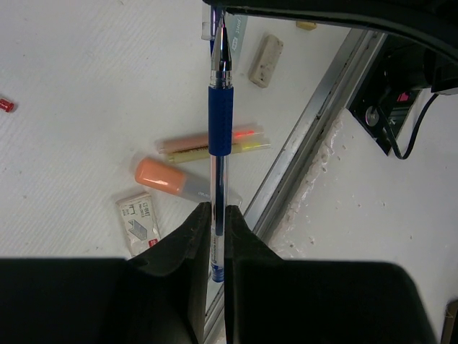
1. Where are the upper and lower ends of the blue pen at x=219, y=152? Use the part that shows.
x=222, y=13 and x=216, y=282
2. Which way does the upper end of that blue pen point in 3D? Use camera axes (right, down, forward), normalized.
(0.04, -0.88, -0.47)
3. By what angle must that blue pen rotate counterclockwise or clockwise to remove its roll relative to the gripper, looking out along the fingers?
turn it 2 deg CCW
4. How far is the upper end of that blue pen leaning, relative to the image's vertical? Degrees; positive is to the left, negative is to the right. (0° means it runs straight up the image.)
-1
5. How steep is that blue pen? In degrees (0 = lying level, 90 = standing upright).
20 deg
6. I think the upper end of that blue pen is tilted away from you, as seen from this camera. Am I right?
no
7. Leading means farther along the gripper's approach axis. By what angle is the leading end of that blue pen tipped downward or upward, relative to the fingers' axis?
69 deg up
